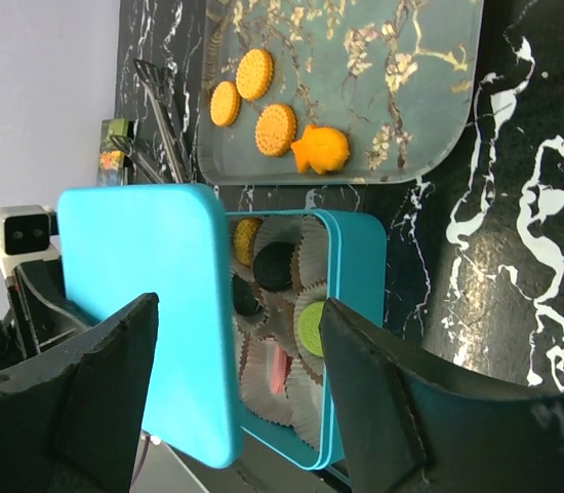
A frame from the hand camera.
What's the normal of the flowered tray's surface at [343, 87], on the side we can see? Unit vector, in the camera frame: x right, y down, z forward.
x=-0.74, y=0.01, z=-0.68
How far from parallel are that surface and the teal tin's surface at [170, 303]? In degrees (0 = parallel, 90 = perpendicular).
16 degrees.
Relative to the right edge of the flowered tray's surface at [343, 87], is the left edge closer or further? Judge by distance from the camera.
Further.
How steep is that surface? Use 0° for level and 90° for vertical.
1 degree.
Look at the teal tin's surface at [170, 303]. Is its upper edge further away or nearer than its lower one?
Nearer.
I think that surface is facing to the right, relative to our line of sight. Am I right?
No.
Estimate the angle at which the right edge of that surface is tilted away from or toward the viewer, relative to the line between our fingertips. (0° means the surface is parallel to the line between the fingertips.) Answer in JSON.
{"direction": "toward", "degrees": 40}
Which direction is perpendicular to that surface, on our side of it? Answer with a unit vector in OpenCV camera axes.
x=-0.56, y=0.17, z=-0.81
